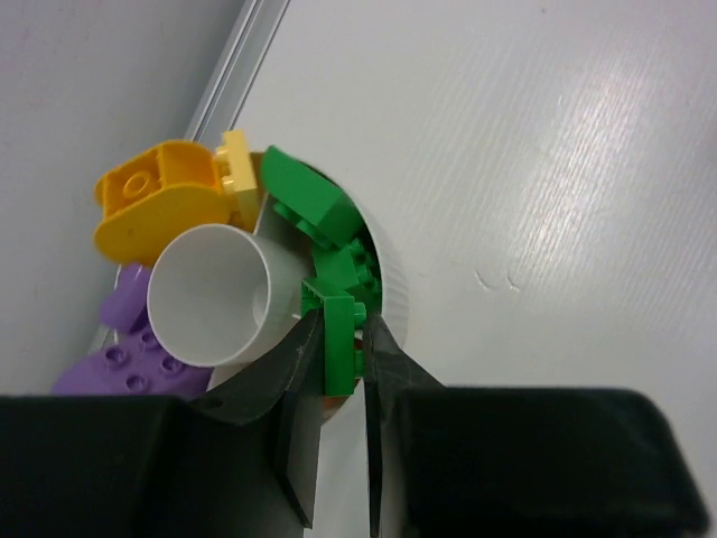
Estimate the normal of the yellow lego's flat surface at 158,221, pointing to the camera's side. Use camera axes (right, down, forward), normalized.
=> x=0.21, y=0.66, z=-0.72
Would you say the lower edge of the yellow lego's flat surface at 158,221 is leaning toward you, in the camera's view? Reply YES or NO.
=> NO
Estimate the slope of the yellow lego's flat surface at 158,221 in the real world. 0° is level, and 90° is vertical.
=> 56°
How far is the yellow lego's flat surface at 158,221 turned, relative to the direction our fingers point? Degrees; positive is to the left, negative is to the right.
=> -12
